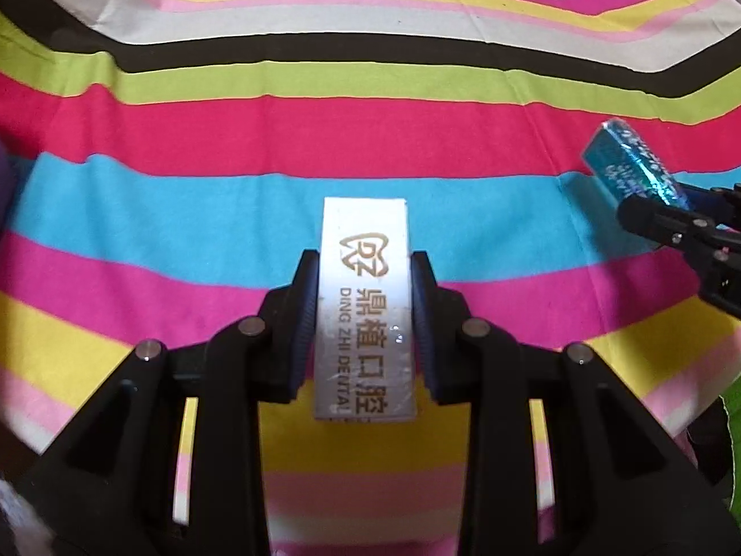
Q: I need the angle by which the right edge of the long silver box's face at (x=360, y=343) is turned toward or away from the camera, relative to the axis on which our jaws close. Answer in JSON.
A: {"direction": "none", "degrees": 0}
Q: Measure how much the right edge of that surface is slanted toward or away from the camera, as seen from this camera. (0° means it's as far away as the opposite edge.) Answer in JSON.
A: {"direction": "away", "degrees": 1}
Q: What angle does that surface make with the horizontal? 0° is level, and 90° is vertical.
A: 4 deg.
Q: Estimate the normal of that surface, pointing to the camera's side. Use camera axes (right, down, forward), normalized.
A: [0.04, -0.29, -0.96]
